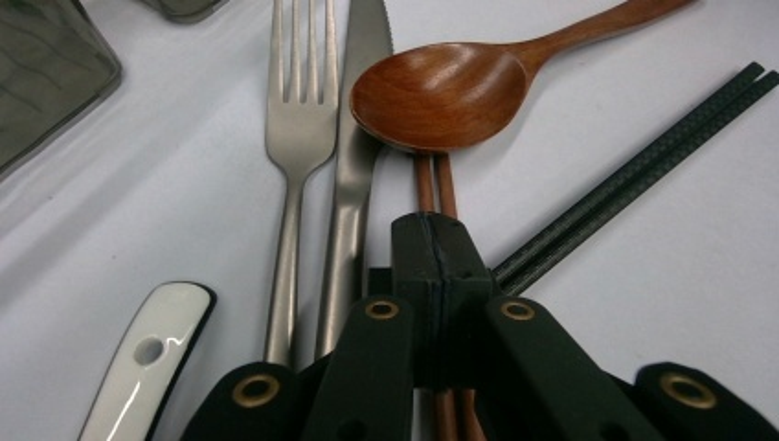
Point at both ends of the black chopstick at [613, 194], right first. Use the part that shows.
[771, 70] and [498, 286]
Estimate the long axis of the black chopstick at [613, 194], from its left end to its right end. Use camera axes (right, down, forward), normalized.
x=0.80, y=-0.52, z=0.29
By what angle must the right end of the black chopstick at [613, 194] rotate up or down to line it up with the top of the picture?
Turn it down by 38°.
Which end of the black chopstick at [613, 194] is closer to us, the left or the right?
Left.
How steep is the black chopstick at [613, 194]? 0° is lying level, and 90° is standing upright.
1°.
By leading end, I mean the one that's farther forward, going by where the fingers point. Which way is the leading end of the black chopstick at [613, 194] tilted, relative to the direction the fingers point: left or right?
Right.
